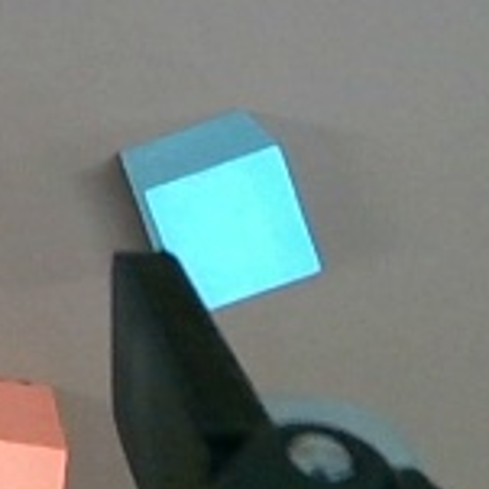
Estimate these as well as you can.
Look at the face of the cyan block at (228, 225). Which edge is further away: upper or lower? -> Lower.
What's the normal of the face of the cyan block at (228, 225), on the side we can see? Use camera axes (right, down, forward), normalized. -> x=0.18, y=0.36, z=-0.92
